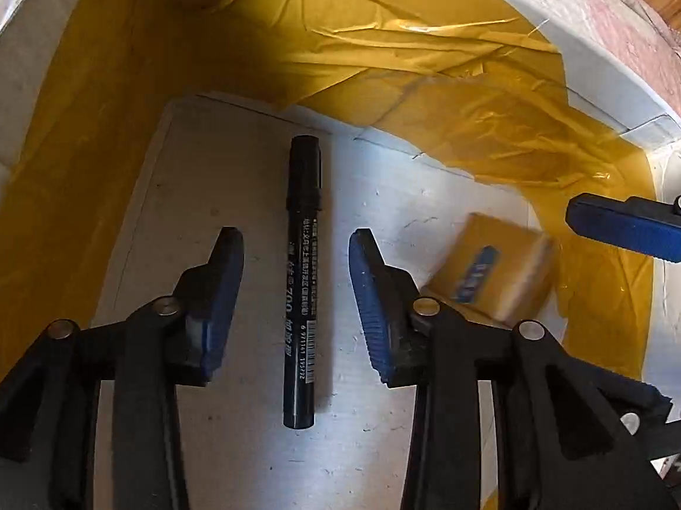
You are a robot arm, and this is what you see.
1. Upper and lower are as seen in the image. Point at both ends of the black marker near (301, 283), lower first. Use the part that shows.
(296, 428) and (305, 135)
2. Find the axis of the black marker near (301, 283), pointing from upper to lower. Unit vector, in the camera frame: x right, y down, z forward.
(0.00, 1.00, -0.05)
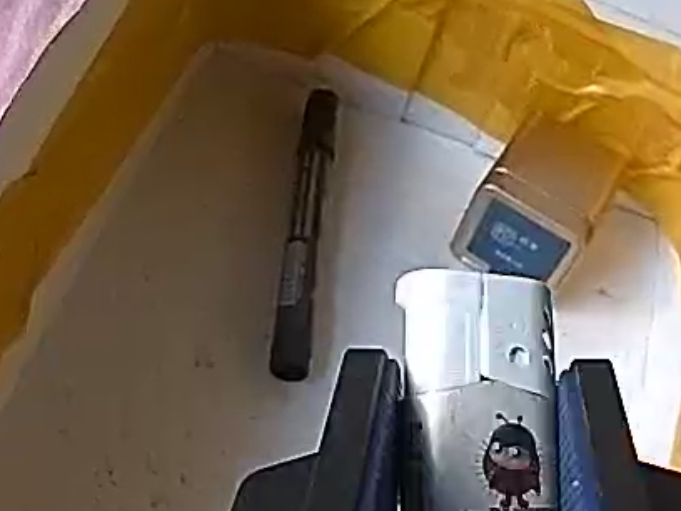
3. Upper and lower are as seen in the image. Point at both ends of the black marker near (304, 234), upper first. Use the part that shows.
(323, 87) and (287, 382)
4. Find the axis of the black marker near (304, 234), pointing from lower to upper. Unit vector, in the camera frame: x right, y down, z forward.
(0.08, -0.80, 0.59)
